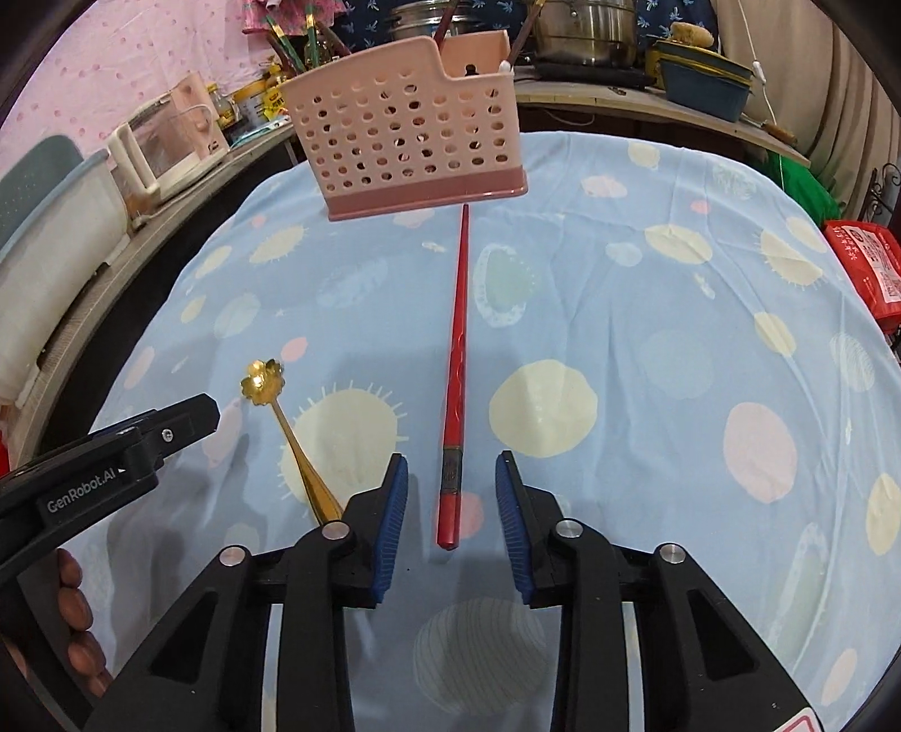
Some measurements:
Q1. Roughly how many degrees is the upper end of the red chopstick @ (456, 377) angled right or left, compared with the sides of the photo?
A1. 3 degrees right

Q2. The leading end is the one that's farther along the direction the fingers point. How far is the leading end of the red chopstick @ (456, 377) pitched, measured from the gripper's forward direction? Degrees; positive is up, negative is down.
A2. 40

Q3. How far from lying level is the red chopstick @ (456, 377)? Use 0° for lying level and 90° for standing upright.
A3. 1 degree

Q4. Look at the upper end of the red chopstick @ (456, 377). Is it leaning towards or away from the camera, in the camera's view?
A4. Away from the camera

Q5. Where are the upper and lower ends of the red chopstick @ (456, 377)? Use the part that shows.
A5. (466, 204) and (446, 550)

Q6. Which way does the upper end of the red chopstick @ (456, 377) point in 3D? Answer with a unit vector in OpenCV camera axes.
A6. x=0.06, y=-0.79, z=0.61

